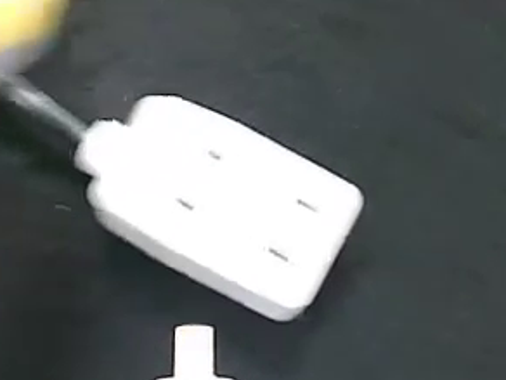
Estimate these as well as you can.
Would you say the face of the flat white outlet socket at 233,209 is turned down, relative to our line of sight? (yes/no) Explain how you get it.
Normal (right, down, forward): [0.03, -0.31, -0.95]
Result: no
